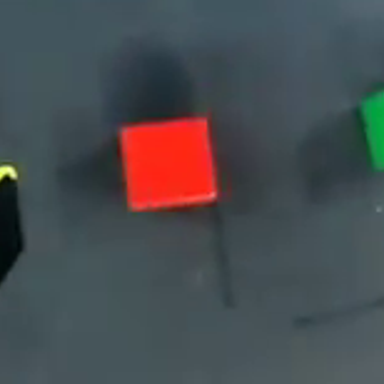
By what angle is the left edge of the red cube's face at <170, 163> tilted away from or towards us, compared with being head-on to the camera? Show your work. Normal (right, down, forward): (-0.01, 0.04, -1.00)
Result: Away by 3 degrees.
